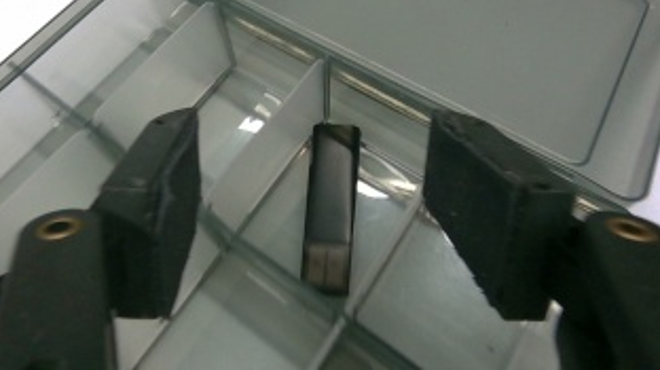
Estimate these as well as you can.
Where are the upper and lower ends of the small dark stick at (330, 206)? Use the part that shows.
(339, 124) and (322, 292)
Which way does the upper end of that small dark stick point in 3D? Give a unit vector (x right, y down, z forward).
(0.11, -0.94, 0.33)
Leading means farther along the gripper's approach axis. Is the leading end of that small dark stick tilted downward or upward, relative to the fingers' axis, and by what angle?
Up by 45 degrees
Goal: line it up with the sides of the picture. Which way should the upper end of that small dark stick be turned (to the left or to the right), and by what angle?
Turn it left by 6 degrees
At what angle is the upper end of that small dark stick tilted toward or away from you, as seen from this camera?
Away by 18 degrees
